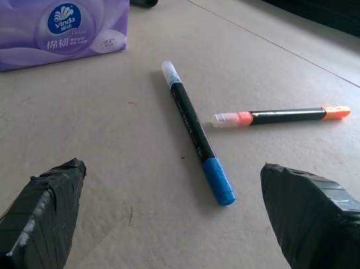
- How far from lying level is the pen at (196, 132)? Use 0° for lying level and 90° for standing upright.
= 2°
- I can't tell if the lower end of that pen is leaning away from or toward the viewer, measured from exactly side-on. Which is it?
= Toward
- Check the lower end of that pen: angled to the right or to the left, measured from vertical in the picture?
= Right
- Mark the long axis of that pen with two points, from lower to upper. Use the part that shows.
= (228, 204) and (165, 61)
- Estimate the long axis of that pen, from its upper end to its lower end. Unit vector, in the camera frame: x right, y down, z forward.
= (0.30, 0.77, -0.56)
